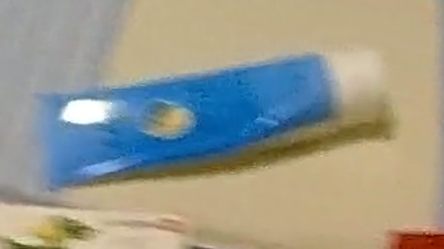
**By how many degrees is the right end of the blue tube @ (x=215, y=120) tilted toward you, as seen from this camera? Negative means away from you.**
0

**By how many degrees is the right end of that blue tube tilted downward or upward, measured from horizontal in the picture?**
Upward by 11°

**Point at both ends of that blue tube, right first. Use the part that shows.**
(x=388, y=84) and (x=39, y=150)

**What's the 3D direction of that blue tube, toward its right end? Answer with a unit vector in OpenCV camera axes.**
x=0.99, y=-0.16, z=0.01

